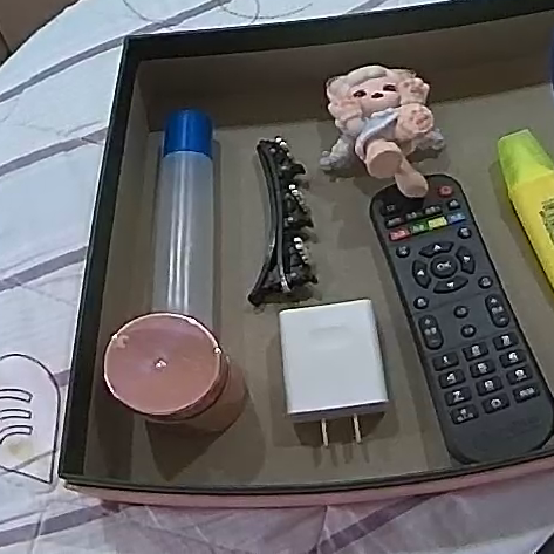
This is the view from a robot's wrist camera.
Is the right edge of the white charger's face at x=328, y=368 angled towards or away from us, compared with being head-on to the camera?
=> Towards.
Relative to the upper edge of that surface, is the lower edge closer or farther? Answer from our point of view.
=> Closer.
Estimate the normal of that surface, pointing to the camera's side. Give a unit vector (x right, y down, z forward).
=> [-0.23, -0.38, -0.90]
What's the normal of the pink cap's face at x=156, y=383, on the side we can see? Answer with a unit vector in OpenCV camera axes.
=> [-0.13, -0.37, -0.92]
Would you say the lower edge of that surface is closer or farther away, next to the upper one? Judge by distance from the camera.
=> Closer.
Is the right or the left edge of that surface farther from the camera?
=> Left.
